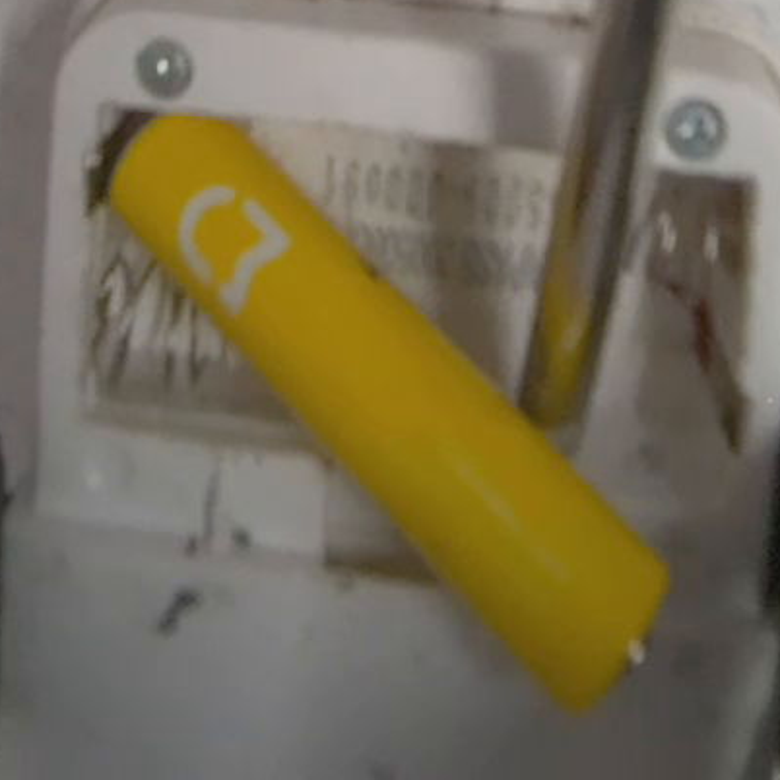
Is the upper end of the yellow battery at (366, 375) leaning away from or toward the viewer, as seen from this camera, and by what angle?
1° toward.
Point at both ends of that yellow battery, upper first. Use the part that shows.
(136, 130) and (634, 659)
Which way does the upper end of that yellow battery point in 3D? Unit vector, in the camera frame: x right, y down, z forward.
[-0.74, -0.67, -0.03]
